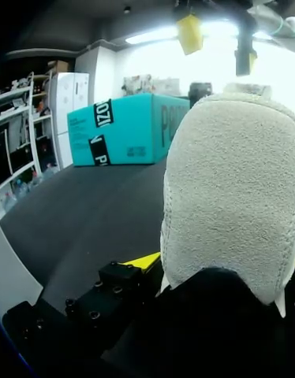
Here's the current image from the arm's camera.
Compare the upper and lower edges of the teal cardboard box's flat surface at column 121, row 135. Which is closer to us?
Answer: upper
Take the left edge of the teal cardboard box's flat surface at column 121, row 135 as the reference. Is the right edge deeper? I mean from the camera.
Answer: no
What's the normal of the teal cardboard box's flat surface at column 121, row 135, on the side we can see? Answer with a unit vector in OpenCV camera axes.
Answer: [-0.37, 0.47, -0.80]
